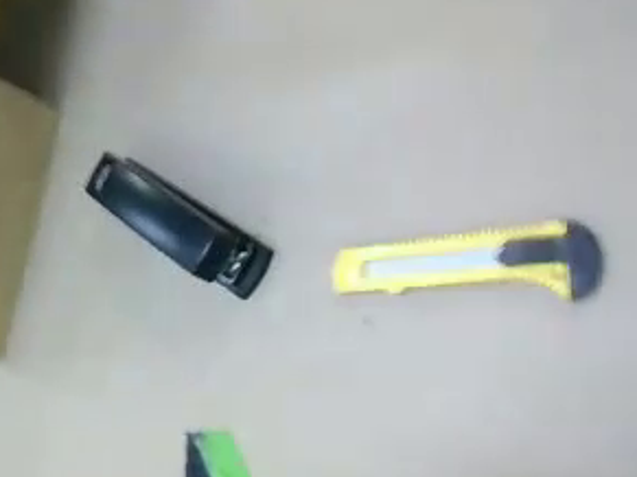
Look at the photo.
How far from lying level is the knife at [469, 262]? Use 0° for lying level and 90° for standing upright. 1°
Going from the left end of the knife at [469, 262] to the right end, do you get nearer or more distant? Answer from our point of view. Nearer
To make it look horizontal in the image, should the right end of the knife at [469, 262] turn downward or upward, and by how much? Turn it down by 4°
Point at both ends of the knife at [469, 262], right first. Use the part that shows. [603, 252] and [333, 270]
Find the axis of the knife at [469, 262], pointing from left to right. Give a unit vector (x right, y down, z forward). x=0.94, y=-0.07, z=-0.34
